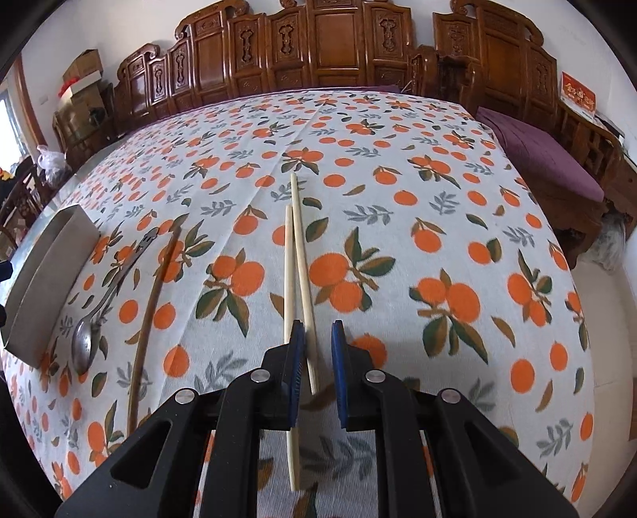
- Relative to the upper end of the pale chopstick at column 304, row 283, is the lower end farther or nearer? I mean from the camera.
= nearer
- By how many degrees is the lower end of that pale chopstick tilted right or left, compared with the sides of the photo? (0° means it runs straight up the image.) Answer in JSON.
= {"direction": "right", "degrees": 6}
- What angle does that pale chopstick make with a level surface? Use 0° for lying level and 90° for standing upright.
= 1°
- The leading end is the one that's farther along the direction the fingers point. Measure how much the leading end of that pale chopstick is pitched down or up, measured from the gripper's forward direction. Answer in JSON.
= {"direction": "up", "degrees": 39}
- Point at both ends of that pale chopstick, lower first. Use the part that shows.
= column 317, row 394 and column 293, row 172
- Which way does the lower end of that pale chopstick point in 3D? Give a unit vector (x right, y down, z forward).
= (0.12, 0.78, -0.62)
